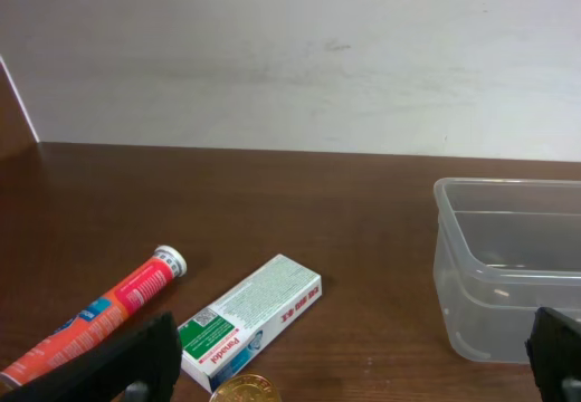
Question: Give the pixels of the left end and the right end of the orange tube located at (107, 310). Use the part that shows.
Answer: (10, 388) and (178, 252)

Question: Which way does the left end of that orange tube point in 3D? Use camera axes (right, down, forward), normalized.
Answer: [-0.49, 0.49, -0.73]

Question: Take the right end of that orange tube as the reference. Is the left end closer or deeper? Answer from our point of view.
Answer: closer

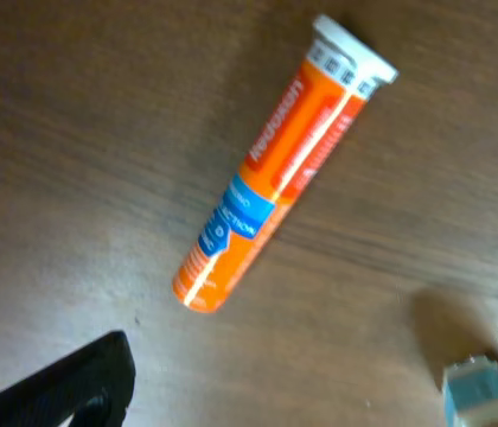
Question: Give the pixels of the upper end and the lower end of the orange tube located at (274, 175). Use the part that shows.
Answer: (364, 44) and (187, 306)

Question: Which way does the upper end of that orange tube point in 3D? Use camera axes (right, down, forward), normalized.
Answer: [0.48, -0.72, -0.50]

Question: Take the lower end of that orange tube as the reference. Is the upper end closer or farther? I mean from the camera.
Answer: closer

